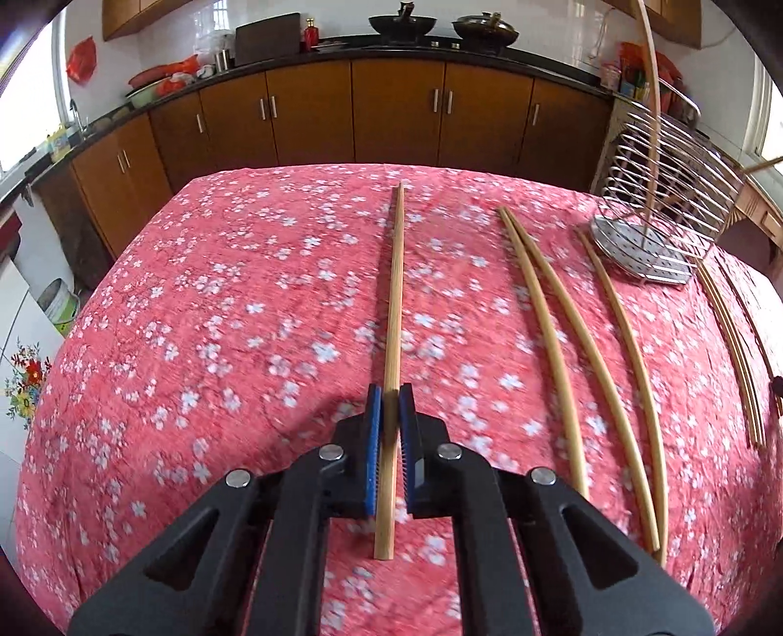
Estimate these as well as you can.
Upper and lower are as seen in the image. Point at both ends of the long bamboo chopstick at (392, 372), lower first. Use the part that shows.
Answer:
(382, 559) and (400, 181)
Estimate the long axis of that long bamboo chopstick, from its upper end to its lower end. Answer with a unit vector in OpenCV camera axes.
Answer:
(-0.04, 0.78, -0.62)
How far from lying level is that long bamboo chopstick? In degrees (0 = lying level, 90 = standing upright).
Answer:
0 deg
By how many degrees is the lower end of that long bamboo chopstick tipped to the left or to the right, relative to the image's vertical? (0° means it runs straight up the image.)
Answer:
to the left by 3 deg
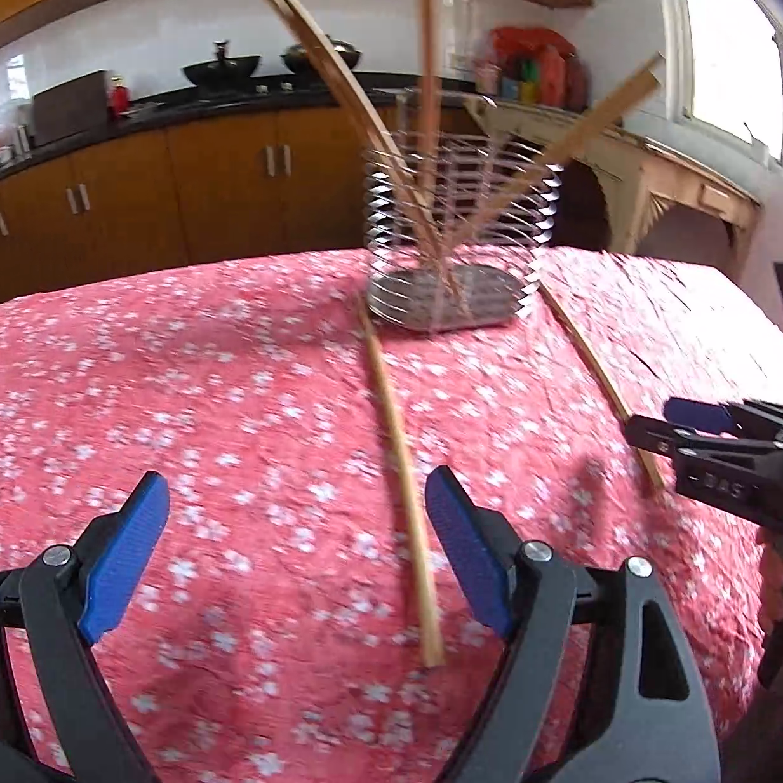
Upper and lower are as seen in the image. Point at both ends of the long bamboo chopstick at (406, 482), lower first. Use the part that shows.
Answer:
(437, 666) and (361, 298)
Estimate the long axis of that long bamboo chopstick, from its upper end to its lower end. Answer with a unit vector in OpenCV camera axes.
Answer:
(0.18, 0.70, -0.69)
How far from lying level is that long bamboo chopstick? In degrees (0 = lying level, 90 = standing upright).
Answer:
0 deg
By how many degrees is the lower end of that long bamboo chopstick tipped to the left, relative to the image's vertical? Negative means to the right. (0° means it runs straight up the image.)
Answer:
-12
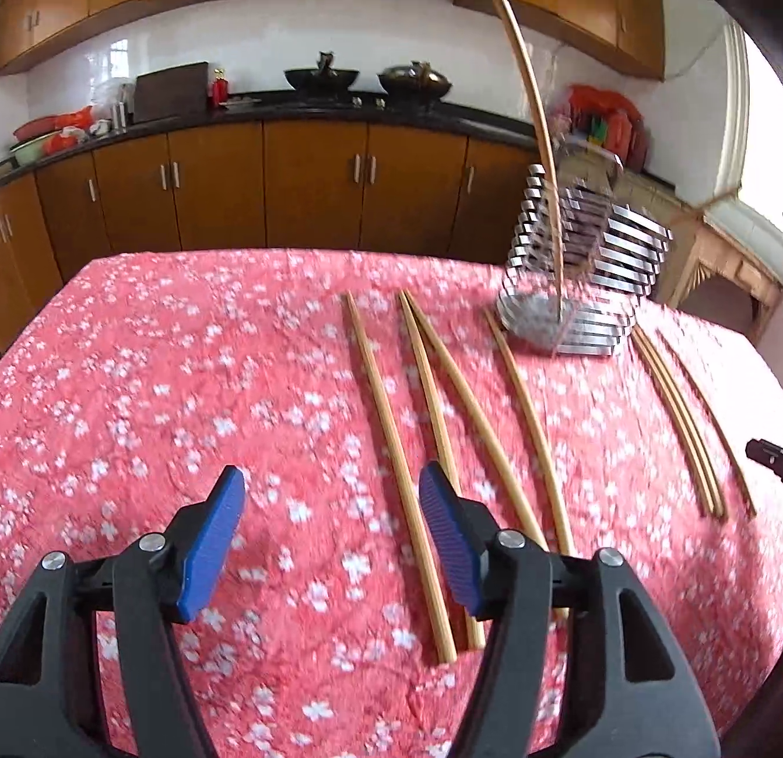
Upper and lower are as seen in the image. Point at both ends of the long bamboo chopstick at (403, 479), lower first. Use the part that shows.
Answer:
(450, 663) and (347, 293)
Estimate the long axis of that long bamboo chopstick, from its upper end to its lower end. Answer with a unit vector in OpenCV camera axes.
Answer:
(0.24, 0.69, -0.69)
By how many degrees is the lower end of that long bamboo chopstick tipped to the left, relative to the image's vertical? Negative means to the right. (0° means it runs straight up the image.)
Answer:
-16
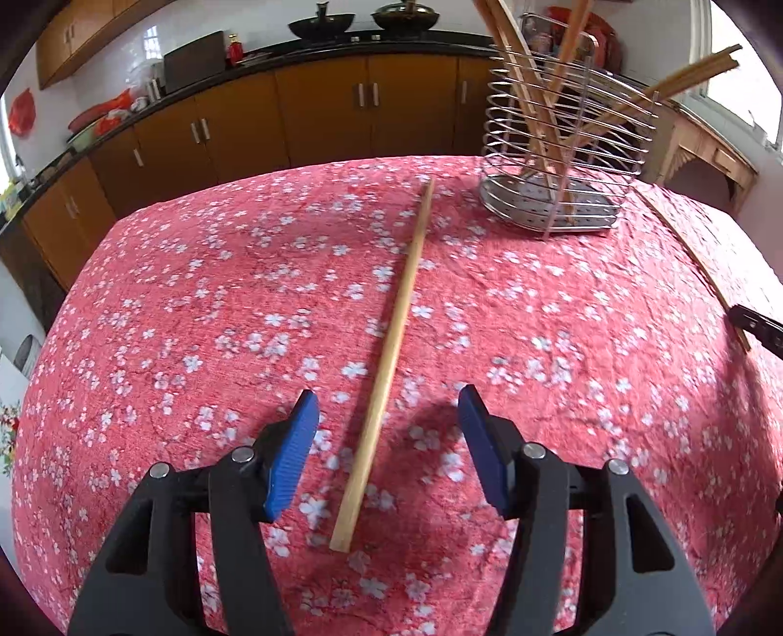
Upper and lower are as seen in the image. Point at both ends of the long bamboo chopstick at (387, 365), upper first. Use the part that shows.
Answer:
(433, 176) and (339, 551)
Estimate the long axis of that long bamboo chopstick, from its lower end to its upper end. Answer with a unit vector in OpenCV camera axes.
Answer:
(0.21, -0.77, 0.60)
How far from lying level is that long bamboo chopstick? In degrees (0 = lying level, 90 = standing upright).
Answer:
0 deg
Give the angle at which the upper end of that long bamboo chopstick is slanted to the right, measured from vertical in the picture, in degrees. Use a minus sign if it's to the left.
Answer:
14
